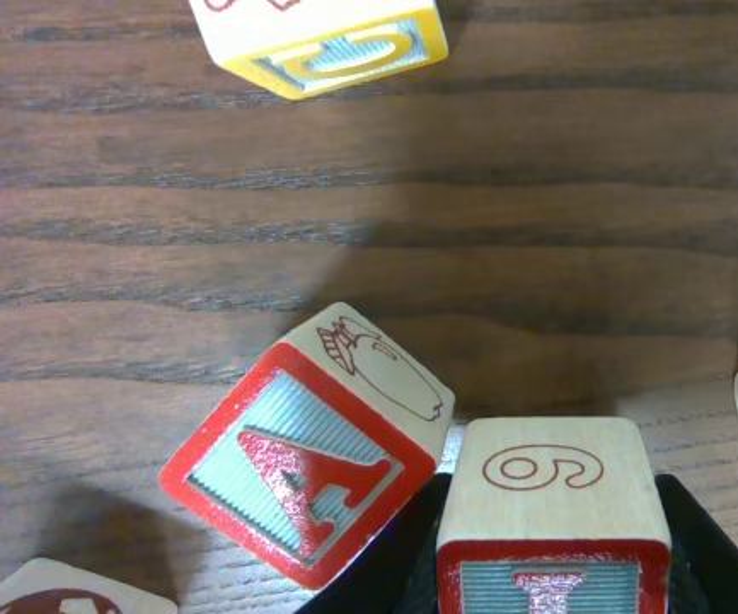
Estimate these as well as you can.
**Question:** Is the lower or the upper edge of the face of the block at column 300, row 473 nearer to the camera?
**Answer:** upper

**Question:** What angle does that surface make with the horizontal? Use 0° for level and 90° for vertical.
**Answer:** 6 deg

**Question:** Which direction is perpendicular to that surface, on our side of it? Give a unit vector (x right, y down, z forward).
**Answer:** (-0.16, 0.11, -0.98)

